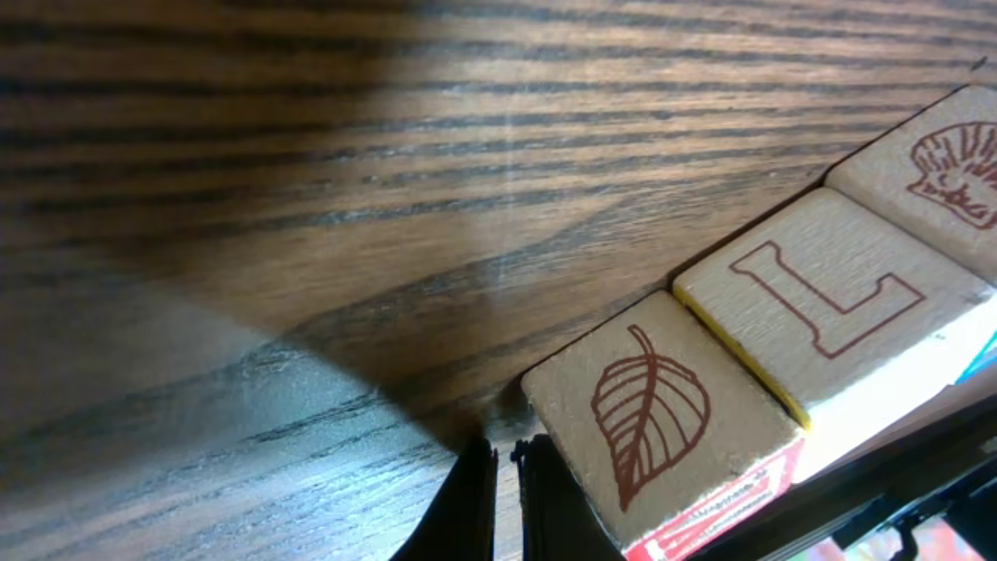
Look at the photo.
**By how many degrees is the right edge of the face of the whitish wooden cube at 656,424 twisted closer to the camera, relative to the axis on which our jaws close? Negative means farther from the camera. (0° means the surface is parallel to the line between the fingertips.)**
14

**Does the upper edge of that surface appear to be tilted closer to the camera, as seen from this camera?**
No.

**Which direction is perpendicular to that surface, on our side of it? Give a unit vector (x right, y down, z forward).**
(-0.23, -0.55, -0.80)

